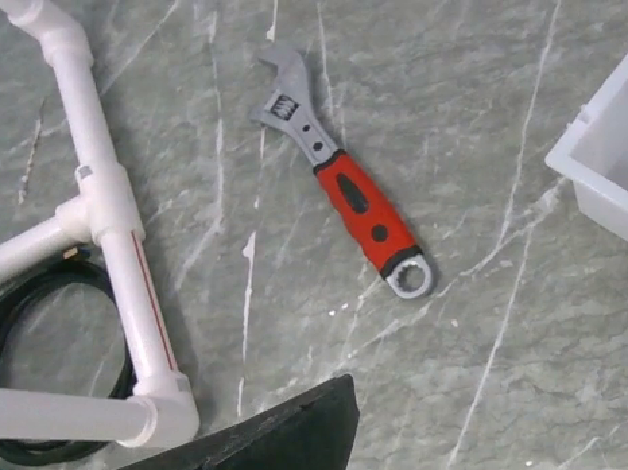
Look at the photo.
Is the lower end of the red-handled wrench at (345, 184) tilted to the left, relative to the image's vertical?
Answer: no
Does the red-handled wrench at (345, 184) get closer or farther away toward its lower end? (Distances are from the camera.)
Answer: closer
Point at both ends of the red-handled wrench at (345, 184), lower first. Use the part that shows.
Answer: (425, 293) and (252, 56)
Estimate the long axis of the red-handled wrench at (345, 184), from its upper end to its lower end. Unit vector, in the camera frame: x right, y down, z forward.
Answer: x=0.43, y=0.68, z=-0.59
